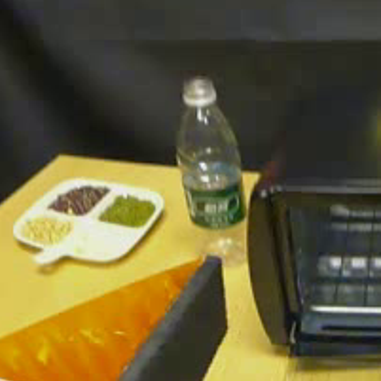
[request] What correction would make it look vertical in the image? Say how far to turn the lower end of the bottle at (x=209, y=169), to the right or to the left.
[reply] Turn it 8 deg left.
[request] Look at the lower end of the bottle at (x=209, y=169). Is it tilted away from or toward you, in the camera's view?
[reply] Away.
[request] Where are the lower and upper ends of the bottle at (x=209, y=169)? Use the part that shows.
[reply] (x=224, y=259) and (x=198, y=78)
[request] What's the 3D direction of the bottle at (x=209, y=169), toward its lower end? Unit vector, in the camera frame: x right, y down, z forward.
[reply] (0.11, 0.94, 0.31)
